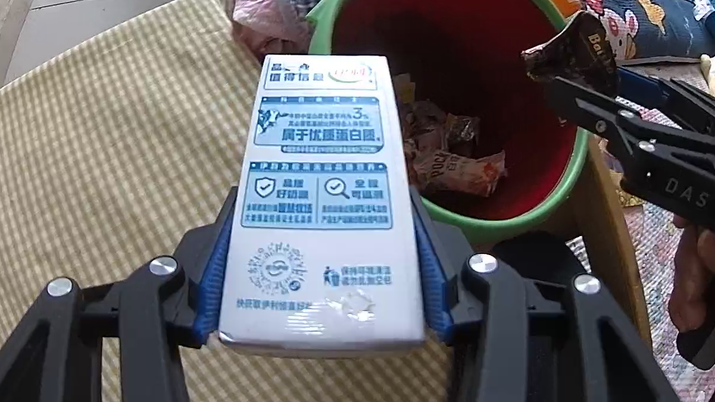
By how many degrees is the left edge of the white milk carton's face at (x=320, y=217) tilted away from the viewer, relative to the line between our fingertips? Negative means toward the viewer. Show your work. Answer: Normal (right, down, forward): (0.09, -0.49, -0.87)
Line between the fingertips: (0.99, -0.01, 0.10)
Result: 0
